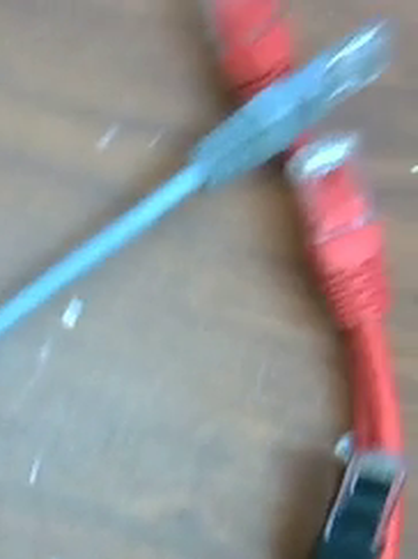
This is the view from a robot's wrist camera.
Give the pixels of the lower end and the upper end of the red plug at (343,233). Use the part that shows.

(370,324) and (315,140)

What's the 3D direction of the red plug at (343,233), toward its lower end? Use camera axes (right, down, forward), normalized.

x=0.34, y=0.94, z=0.06

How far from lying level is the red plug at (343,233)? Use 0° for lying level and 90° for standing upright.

1 degree.

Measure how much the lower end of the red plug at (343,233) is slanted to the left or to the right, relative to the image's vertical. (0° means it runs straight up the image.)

17 degrees right.

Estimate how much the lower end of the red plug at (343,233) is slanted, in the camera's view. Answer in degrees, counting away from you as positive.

4

